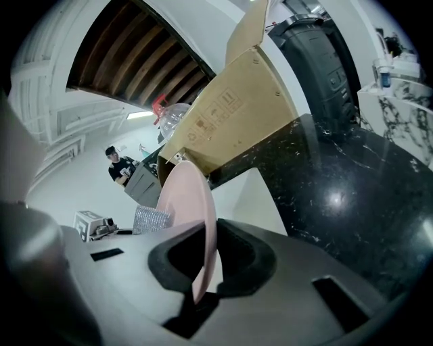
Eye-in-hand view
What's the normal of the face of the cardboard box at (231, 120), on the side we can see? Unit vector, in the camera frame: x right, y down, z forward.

x=0.01, y=0.67, z=-0.74

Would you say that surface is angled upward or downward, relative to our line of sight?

down

